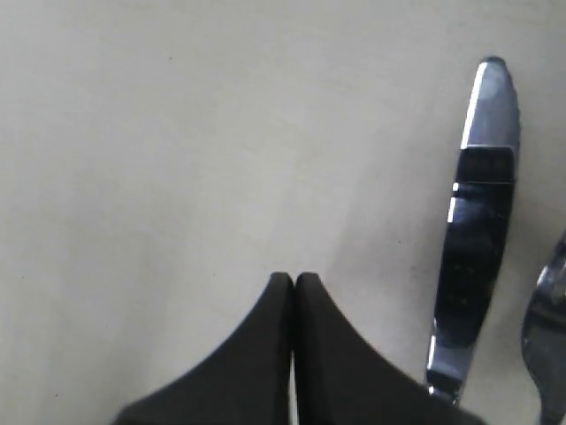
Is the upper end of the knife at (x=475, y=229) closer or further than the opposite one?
Closer
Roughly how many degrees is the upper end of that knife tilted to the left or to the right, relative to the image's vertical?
9 degrees right
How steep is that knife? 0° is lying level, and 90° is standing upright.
0 degrees
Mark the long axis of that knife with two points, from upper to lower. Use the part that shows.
(x=504, y=57) and (x=447, y=401)
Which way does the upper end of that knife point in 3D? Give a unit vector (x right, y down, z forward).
[0.11, -0.98, -0.17]
